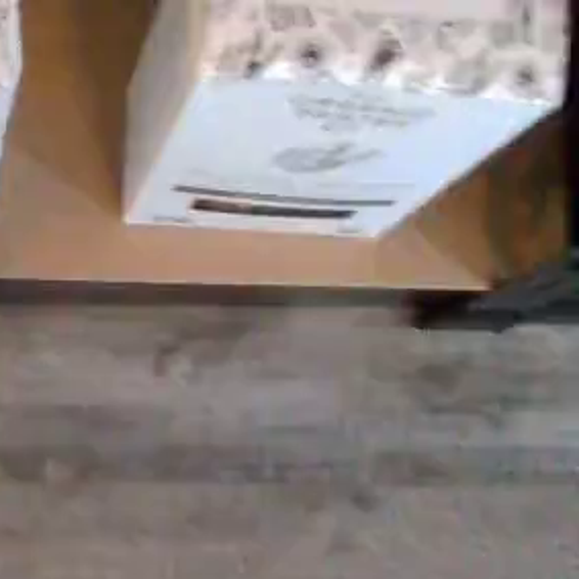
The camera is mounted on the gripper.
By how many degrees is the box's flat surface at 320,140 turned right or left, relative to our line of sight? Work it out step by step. Normal (right, down, forward): [-0.03, 0.97, -0.23]
Result: 3° left
